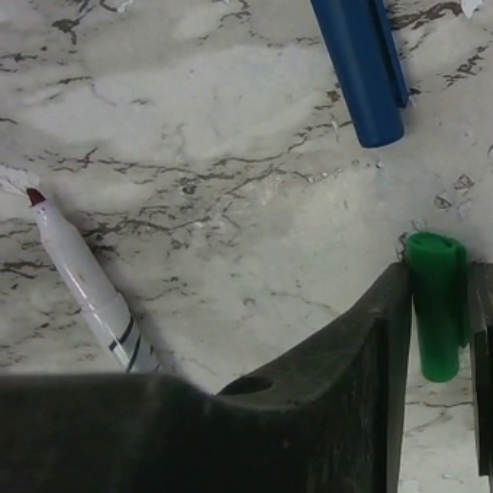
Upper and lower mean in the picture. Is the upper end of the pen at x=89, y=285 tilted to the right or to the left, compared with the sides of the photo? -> left
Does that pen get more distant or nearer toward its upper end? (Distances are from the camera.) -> nearer
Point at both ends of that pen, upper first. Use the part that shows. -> x=30, y=188 and x=145, y=377
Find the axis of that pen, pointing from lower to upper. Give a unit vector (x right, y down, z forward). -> x=-0.41, y=-0.87, z=-0.26
